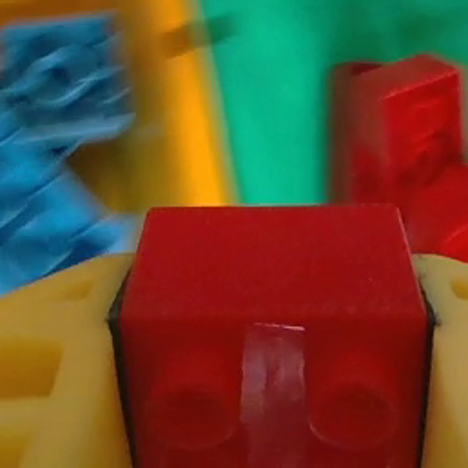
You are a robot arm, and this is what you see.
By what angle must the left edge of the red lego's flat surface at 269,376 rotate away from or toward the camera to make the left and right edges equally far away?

Turn it toward the camera by 3°

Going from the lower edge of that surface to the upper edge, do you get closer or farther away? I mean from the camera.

Closer

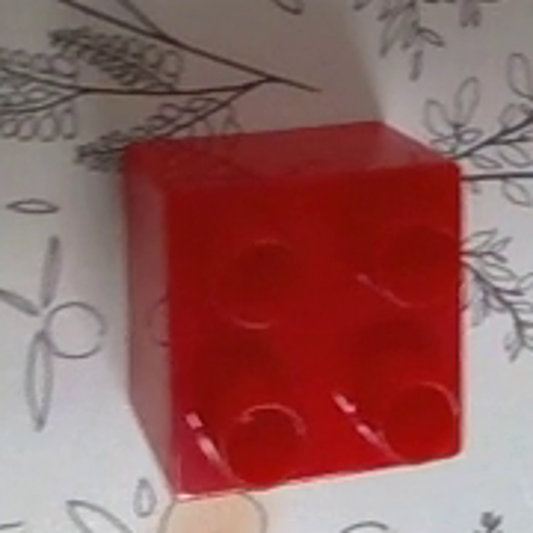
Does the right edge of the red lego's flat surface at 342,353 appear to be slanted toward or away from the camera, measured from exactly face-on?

Away from the camera

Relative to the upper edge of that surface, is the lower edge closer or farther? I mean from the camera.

Farther

